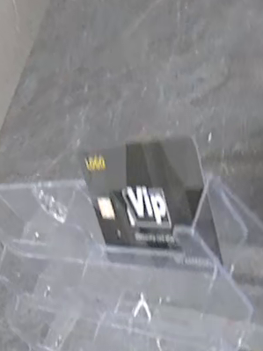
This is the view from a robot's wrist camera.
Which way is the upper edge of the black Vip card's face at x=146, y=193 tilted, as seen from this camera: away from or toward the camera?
toward the camera
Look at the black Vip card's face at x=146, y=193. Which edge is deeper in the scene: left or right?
the left edge
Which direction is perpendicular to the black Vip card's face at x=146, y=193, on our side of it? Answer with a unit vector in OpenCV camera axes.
x=-0.75, y=0.33, z=-0.57
